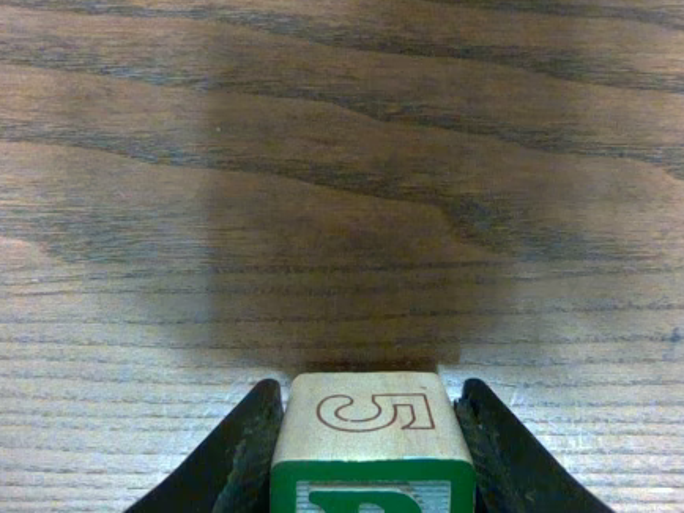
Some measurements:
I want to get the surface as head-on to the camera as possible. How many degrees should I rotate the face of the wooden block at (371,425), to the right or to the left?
turn it 2 degrees right

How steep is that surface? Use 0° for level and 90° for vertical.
89 degrees

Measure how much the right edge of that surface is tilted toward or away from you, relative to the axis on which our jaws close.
2 degrees toward

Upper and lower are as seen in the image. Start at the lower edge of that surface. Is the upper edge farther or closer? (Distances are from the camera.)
farther

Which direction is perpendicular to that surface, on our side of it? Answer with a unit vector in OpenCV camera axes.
x=-0.04, y=-0.97, z=-0.25

